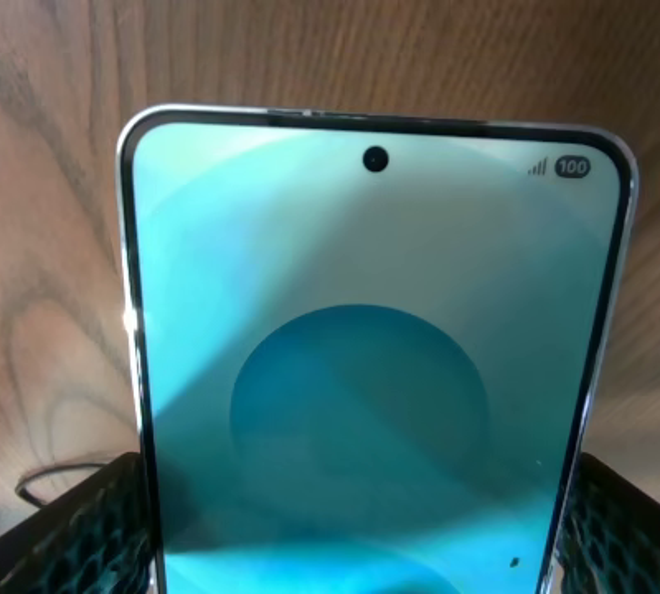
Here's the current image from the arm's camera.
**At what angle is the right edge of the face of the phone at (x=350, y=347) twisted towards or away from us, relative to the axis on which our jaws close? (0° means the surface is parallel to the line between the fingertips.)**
Towards by 1 degree.

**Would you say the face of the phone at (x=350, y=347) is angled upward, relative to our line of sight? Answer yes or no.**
No.

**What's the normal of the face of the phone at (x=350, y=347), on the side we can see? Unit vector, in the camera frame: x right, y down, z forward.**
[-0.06, 0.32, -0.95]

